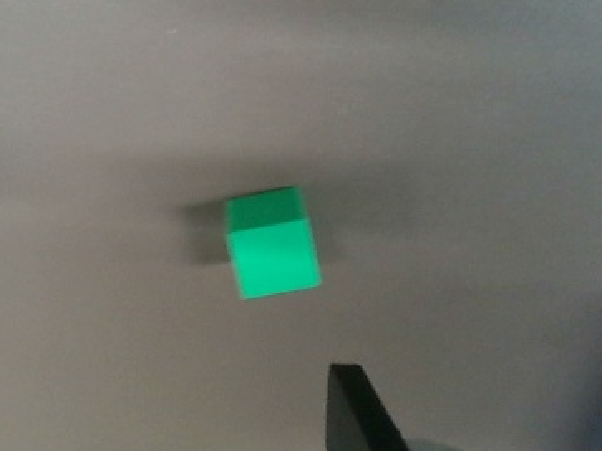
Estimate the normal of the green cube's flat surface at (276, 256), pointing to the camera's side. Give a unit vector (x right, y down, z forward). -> [0.02, 0.34, -0.94]
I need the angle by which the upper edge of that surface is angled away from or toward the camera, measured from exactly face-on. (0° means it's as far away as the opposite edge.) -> 22 degrees toward.
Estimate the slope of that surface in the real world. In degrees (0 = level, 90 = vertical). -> 11 degrees.
